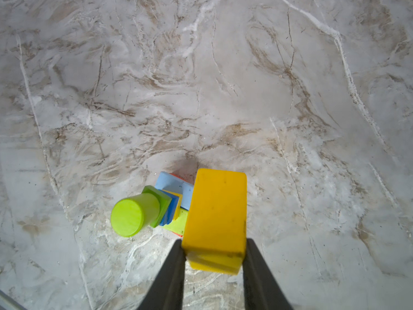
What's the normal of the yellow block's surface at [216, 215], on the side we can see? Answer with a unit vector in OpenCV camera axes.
x=-0.06, y=-0.60, z=-0.79
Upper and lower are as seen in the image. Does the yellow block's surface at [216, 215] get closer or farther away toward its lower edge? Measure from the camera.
Closer
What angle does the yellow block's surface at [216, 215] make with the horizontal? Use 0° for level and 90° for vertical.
33°
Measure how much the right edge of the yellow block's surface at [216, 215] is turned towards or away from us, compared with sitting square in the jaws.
Towards us by 2°
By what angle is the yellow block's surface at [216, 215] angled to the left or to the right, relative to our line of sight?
To the left by 1°
